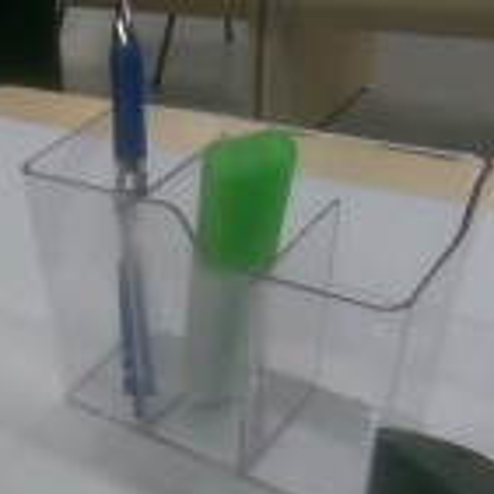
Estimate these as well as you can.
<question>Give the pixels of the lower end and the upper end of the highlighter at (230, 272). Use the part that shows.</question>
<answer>(201, 405) and (260, 128)</answer>
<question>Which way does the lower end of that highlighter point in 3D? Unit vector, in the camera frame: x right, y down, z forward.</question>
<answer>x=-0.16, y=0.84, z=0.52</answer>
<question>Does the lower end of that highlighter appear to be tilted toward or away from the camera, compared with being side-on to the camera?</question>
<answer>away</answer>
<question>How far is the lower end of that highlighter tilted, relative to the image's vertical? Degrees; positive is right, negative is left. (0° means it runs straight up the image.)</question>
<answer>-12</answer>
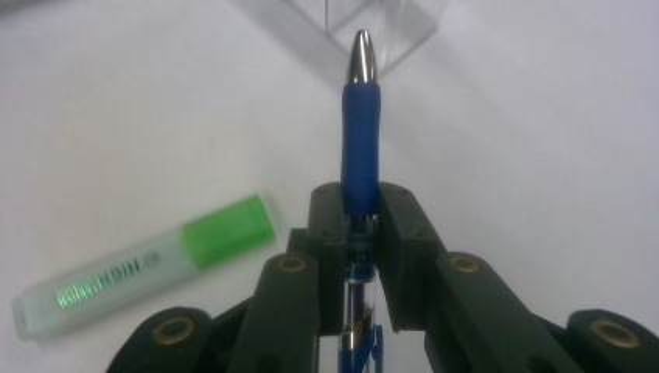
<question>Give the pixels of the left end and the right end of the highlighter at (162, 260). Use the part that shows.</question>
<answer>(14, 326) and (267, 214)</answer>
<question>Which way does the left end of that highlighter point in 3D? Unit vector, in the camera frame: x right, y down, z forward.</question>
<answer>x=-0.91, y=0.40, z=-0.14</answer>
